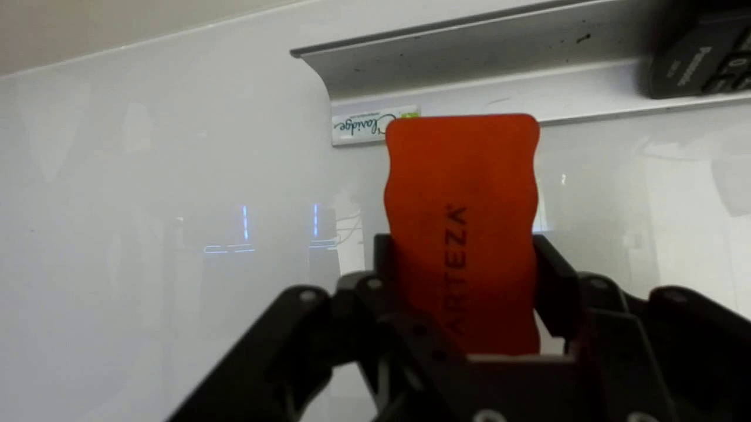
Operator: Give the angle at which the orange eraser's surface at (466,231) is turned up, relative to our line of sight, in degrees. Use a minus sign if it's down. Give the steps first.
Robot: Normal (right, down, forward): (-0.17, 0.02, -0.99)
Result: -4
